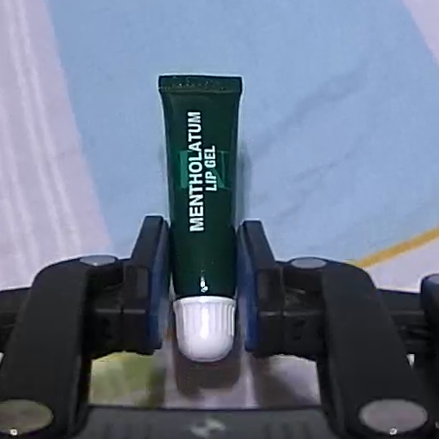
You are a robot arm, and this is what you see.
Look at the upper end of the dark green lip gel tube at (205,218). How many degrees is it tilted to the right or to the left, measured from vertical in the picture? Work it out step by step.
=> Ends: upper (201,74); lower (210,361)
Result: Left by 2 degrees.
